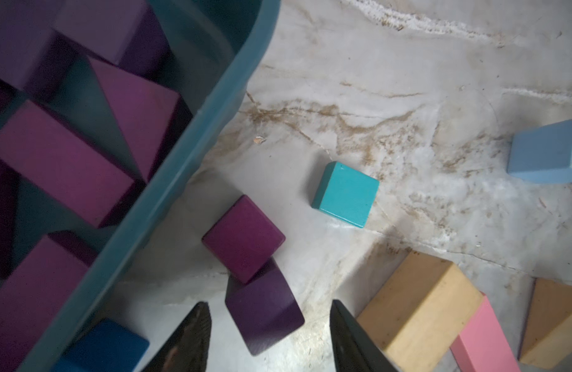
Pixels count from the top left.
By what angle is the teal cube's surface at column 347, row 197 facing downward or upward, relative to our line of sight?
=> 1° up
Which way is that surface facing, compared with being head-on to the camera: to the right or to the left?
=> right
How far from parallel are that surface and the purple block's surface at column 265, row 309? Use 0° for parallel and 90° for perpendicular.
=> 1°
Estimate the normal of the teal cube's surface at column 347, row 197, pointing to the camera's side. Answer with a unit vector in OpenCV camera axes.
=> [0.22, -0.06, -0.97]
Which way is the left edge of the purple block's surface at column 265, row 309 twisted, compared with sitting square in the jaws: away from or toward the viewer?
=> toward
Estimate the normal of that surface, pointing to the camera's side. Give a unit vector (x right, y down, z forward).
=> [0.21, -0.06, -0.98]
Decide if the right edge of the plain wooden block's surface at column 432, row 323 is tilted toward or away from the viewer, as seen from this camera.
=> away
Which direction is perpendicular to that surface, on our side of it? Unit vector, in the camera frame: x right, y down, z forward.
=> [0.24, -0.04, -0.97]
